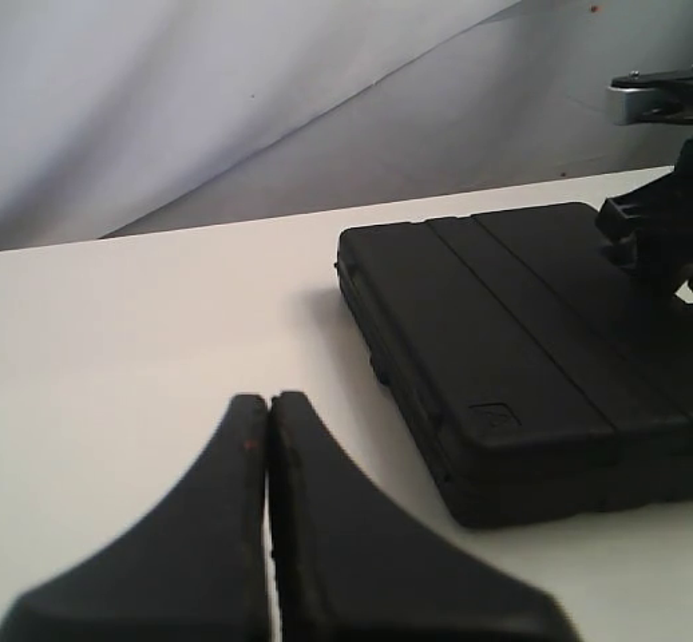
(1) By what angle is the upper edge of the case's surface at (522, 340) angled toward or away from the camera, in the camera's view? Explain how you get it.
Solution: Normal (right, down, forward): (-0.01, -0.84, -0.54)
Result: 57 deg away from the camera
